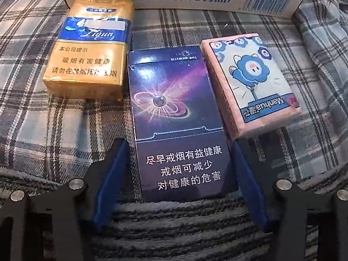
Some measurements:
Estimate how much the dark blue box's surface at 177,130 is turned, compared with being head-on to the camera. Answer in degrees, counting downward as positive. -19
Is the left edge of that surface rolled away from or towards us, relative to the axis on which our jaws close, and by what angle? Towards us by 4°.
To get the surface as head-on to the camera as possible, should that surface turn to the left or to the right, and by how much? Turn it to the left by 5°.
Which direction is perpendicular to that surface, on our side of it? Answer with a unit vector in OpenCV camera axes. [0.07, -0.33, -0.94]
